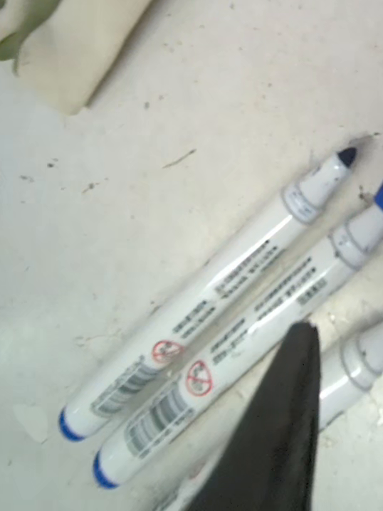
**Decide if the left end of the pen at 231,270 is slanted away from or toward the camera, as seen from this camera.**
Away.

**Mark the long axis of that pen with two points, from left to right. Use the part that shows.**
63,435 and 355,148

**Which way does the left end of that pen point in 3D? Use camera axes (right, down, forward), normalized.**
(-0.60, 0.56, 0.57)

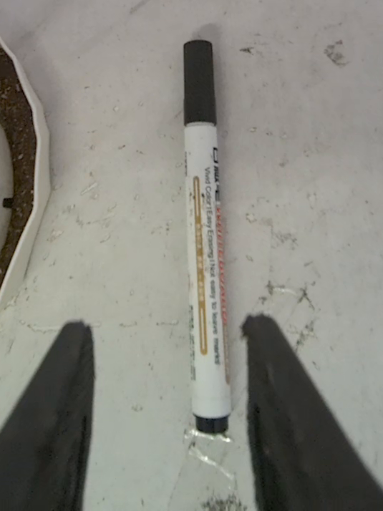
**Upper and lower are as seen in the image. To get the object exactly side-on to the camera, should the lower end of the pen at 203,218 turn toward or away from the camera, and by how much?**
Turn it toward the camera by 1°.

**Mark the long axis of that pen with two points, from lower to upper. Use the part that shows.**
212,436 and 196,41

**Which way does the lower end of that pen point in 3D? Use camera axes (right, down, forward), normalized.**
(0.03, 1.00, 0.08)

